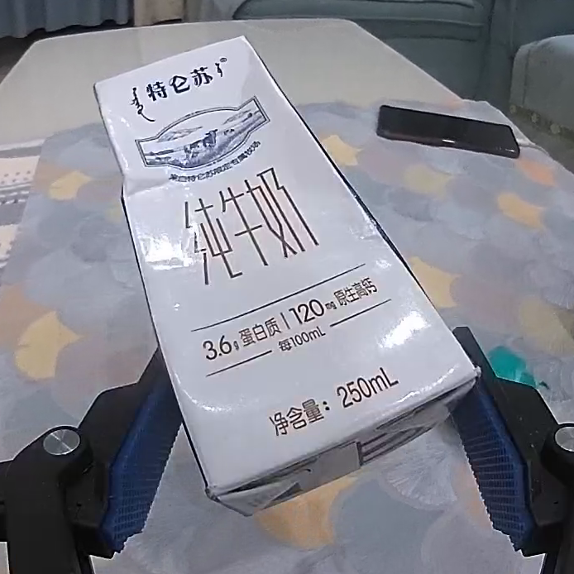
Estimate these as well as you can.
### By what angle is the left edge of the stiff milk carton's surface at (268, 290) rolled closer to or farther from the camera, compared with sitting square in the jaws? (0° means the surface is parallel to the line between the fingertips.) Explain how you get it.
Normal (right, down, forward): (-0.12, -0.48, -0.87)
Line between the fingertips: (1.00, 0.01, -0.05)
Result: 4 deg farther from the camera.

